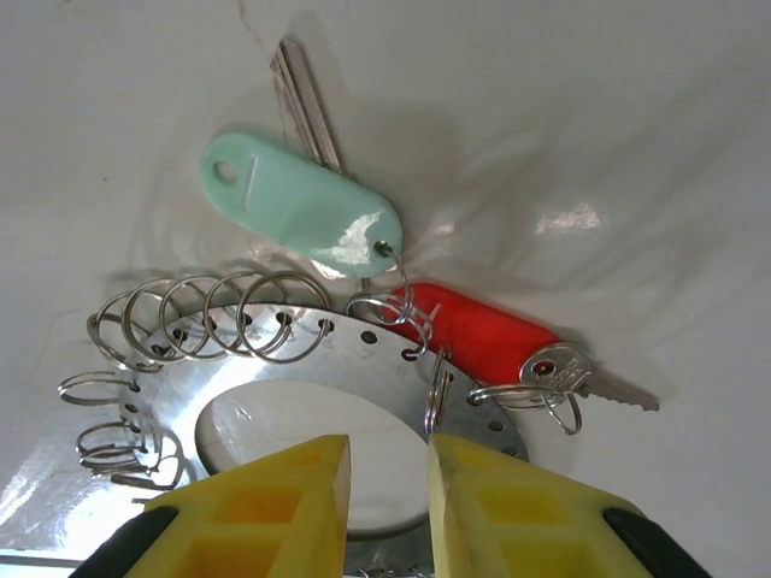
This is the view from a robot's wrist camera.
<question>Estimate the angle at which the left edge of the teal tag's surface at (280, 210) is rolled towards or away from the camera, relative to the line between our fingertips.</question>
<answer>12° away from the camera.</answer>
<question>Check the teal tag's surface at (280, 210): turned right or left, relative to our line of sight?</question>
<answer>Left.</answer>
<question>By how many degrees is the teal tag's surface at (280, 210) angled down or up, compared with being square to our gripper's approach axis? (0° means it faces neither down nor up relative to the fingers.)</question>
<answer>7° down.</answer>
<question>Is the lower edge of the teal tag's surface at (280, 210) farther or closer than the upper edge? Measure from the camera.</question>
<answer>Farther.</answer>
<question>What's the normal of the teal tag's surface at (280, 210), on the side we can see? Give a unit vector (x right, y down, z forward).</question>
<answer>x=-0.22, y=0.55, z=-0.81</answer>
